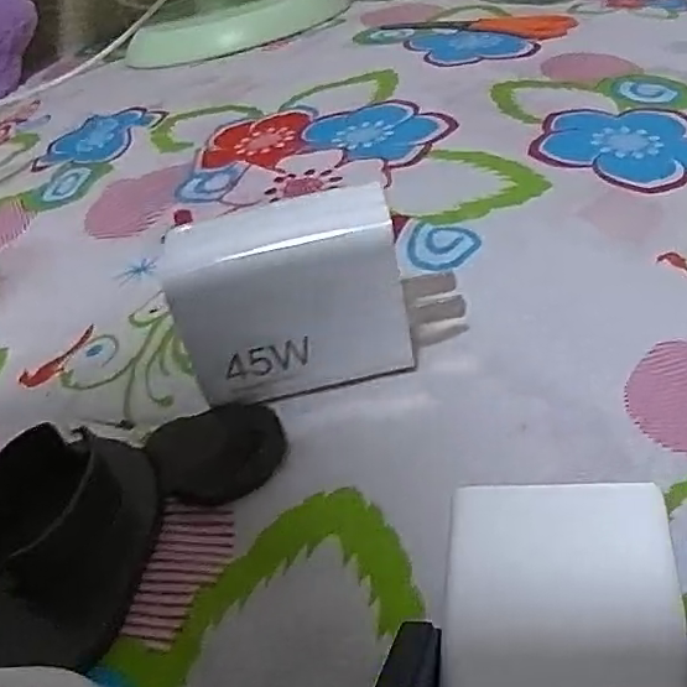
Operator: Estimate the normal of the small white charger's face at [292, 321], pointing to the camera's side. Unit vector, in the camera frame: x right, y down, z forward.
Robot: x=0.08, y=0.58, z=-0.81
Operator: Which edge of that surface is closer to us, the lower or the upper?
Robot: the upper edge
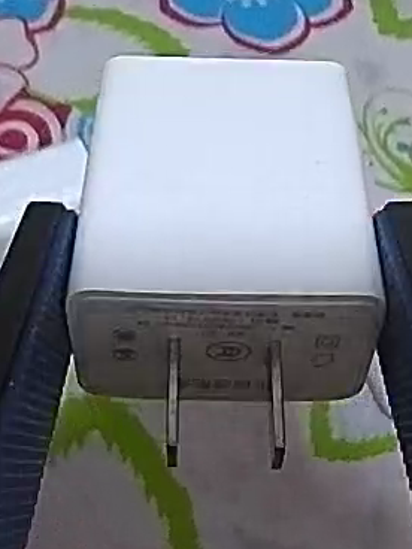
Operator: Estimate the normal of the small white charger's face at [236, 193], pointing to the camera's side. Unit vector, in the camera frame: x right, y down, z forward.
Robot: x=0.01, y=-0.57, z=-0.82
